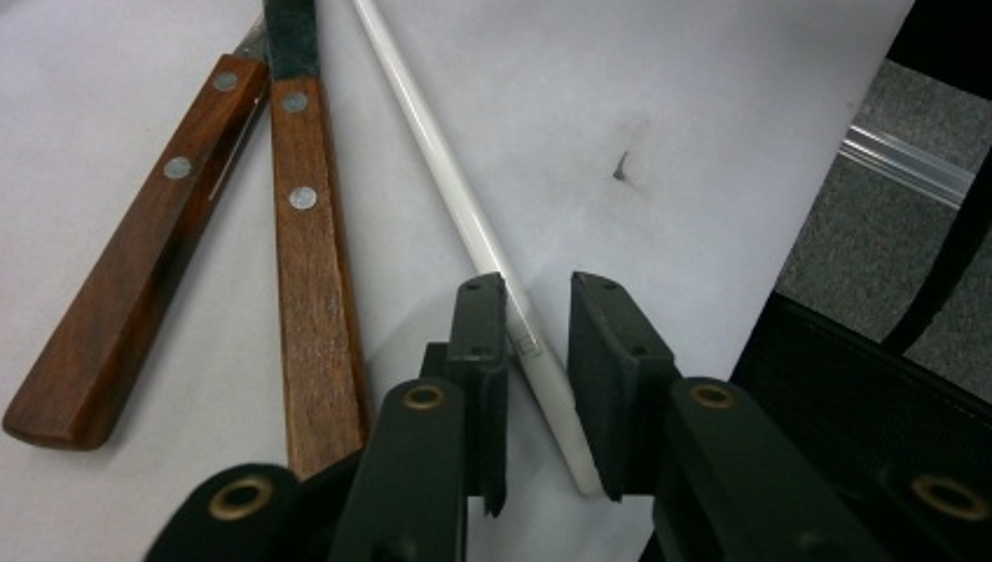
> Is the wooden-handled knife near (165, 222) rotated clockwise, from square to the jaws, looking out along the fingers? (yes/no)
Yes.
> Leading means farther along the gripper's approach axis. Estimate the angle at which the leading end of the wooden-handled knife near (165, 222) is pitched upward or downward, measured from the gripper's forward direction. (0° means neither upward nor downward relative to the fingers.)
49 degrees upward.
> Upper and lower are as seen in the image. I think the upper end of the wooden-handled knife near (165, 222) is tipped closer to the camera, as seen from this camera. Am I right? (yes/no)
No.
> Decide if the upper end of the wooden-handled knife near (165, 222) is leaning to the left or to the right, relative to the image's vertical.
To the right.
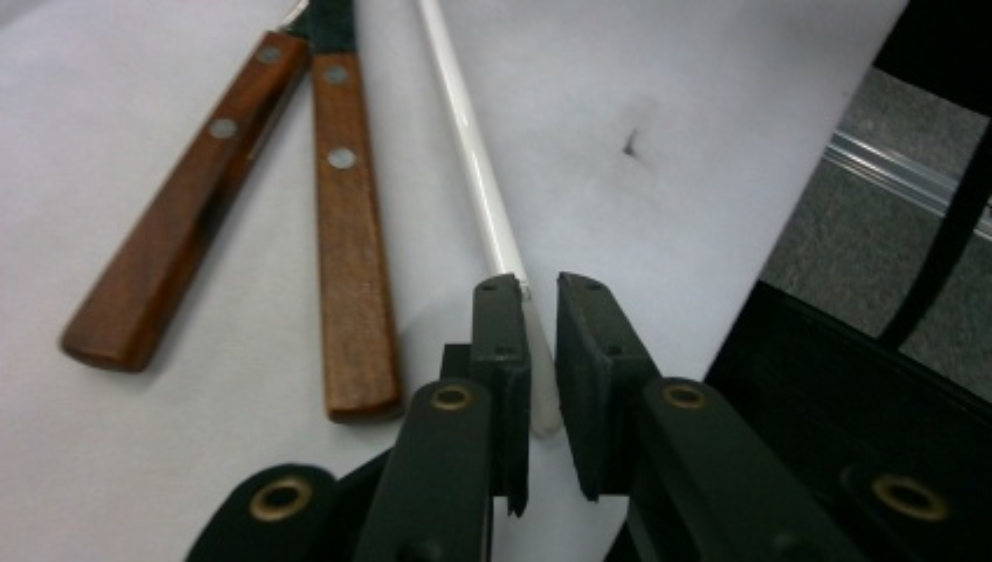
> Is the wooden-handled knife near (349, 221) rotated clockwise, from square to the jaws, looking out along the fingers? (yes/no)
No.
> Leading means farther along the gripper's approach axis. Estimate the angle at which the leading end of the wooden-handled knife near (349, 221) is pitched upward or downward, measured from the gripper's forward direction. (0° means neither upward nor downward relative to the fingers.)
50 degrees upward.
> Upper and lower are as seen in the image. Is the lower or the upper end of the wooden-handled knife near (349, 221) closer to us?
The lower end.
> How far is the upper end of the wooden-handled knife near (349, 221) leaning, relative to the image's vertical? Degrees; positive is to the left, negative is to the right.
5
